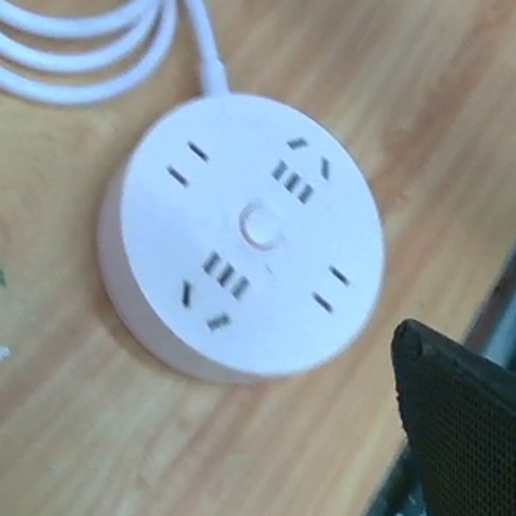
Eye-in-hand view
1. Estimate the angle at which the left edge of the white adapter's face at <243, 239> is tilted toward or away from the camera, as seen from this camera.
26 deg toward
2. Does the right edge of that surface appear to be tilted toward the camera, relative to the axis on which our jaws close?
no
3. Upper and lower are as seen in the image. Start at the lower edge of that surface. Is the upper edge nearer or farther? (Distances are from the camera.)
farther
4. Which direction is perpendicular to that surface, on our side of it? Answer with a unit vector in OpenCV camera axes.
[0.44, -0.25, -0.86]
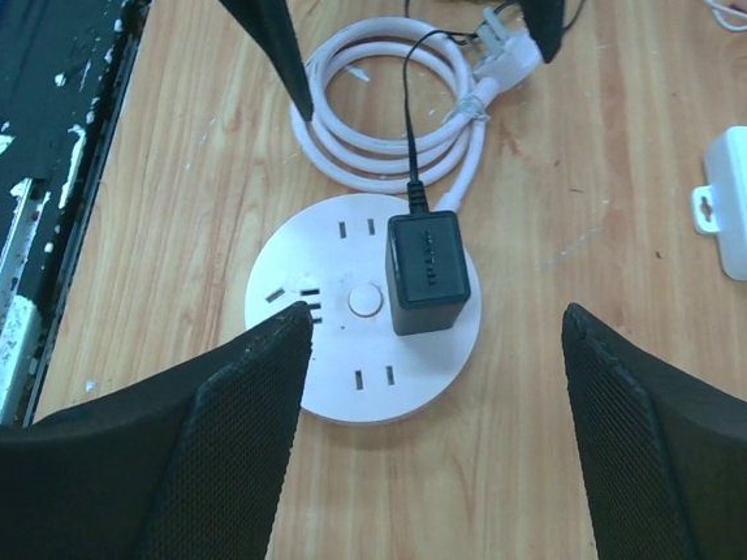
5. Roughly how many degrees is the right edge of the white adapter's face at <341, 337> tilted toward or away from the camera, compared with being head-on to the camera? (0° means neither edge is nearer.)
4 deg toward
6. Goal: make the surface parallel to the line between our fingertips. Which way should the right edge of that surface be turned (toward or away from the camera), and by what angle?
turn it 8 deg toward the camera
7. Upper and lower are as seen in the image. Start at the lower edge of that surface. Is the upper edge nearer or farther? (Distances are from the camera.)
farther
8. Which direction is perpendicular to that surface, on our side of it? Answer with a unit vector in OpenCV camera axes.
[-0.01, -0.28, -0.96]
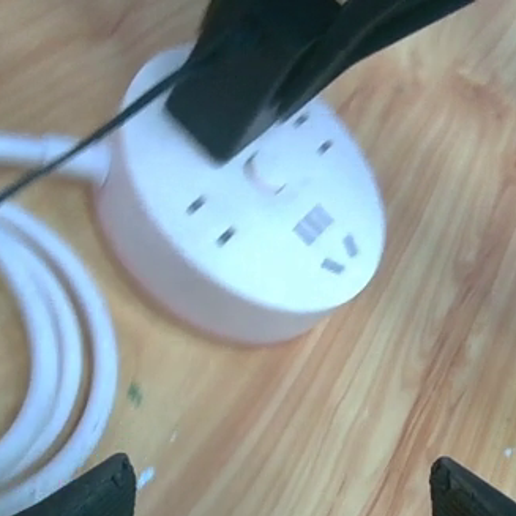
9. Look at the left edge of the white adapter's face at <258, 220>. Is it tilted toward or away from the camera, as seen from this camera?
toward
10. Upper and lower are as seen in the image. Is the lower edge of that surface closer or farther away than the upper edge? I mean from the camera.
closer
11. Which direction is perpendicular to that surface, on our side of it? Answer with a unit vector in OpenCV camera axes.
[0.46, -0.44, -0.77]
